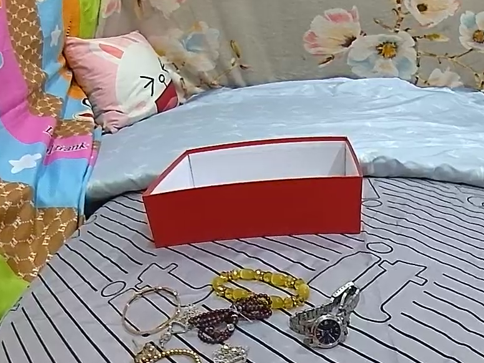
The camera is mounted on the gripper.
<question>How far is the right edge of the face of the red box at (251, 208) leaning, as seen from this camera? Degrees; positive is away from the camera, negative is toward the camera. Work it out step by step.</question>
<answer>Normal (right, down, forward): (-0.14, 0.37, -0.92)
Result: -7</answer>
